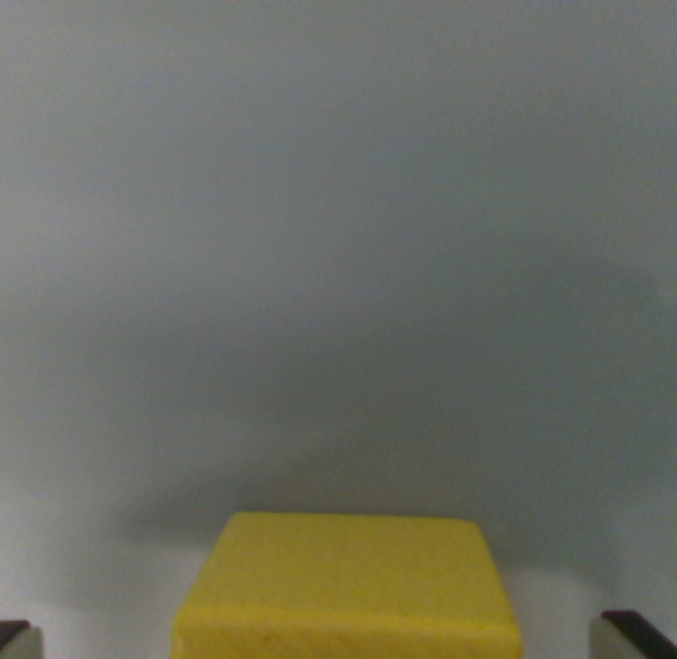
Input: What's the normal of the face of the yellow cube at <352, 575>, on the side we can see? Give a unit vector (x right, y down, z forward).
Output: x=0.03, y=-1.00, z=-0.08
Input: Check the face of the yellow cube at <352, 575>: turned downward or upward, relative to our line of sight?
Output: Up
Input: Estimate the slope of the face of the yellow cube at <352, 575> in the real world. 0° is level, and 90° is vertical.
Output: 90°
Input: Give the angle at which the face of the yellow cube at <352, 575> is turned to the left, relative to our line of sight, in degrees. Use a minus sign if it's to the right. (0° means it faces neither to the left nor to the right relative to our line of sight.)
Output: -6
